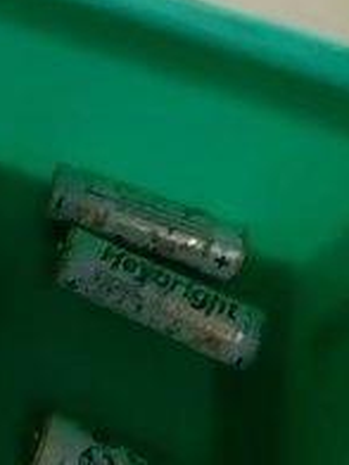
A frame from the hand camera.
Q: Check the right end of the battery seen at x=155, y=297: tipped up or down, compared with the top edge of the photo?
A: Down
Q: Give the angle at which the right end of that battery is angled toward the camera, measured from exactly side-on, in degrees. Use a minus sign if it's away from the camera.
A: -6
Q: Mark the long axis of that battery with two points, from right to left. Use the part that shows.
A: x=258, y=344 and x=59, y=254
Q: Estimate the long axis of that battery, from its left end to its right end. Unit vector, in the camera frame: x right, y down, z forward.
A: [0.93, 0.36, 0.11]
